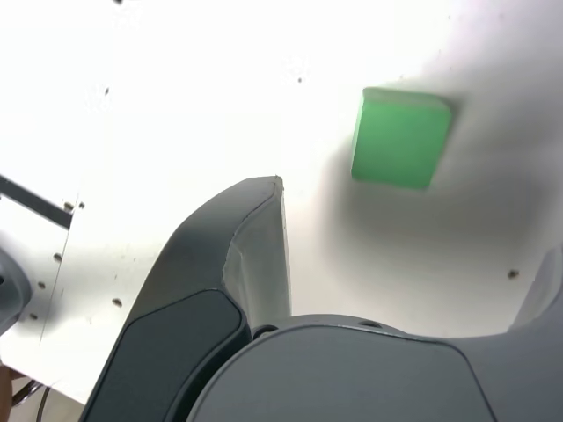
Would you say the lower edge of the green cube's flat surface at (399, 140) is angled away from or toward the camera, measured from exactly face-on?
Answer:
away
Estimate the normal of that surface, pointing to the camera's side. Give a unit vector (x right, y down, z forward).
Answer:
[-0.17, 0.49, -0.86]
